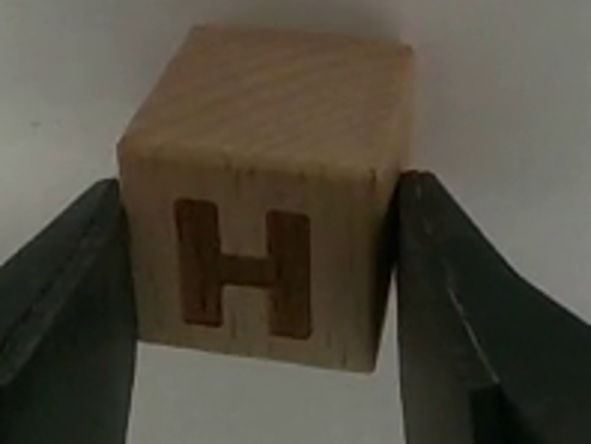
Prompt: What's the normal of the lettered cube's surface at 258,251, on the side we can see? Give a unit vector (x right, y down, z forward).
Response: x=-0.18, y=0.54, z=-0.82

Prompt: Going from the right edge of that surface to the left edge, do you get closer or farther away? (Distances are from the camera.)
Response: farther away

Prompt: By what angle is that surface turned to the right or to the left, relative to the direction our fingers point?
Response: 11 deg left

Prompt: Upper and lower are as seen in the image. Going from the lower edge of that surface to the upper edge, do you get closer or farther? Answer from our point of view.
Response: closer

